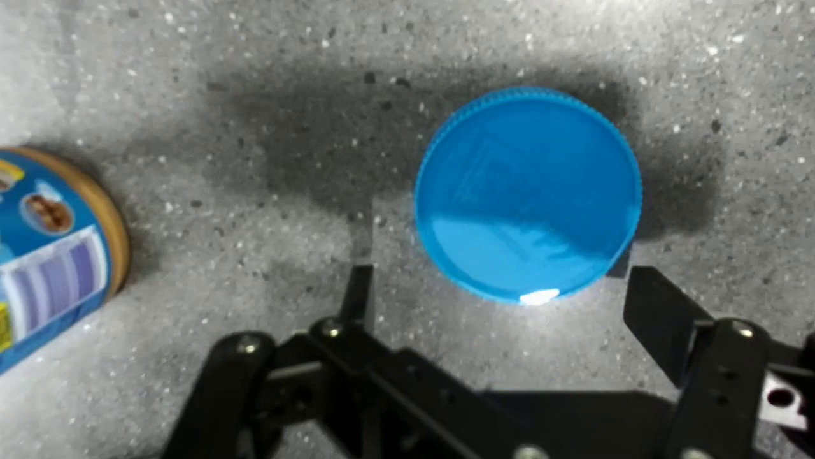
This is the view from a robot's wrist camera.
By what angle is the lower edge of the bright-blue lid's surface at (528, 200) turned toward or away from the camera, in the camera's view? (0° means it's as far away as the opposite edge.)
Away from the camera by 16 deg.
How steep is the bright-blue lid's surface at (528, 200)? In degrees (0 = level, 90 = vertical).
2 deg.
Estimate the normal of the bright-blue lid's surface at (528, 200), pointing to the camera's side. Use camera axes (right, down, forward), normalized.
[-0.15, 0.34, -0.93]
